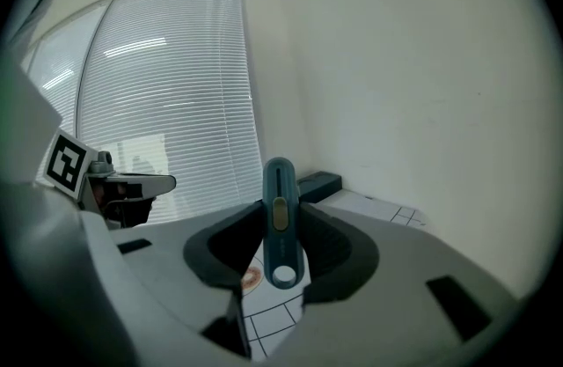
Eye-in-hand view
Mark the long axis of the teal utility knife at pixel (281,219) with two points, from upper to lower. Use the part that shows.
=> (276,157) and (288,288)
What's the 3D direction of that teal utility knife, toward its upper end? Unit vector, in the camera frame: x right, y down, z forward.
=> x=-0.08, y=-0.97, z=0.23
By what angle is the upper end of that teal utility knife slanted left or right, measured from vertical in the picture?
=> left by 5 degrees
